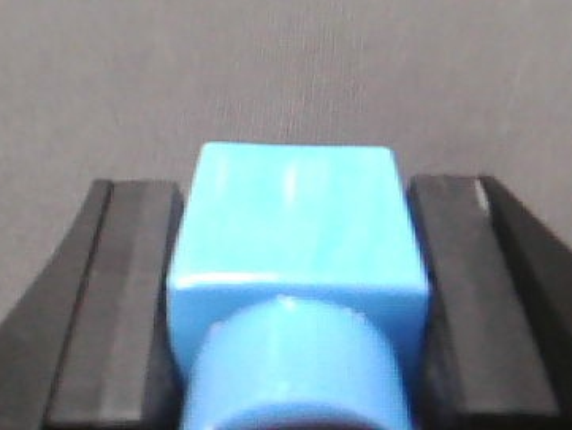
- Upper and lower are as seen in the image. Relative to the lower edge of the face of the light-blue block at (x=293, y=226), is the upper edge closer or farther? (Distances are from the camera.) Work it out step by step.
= Normal (right, down, forward): [0.06, -0.78, -0.62]
Result: Farther
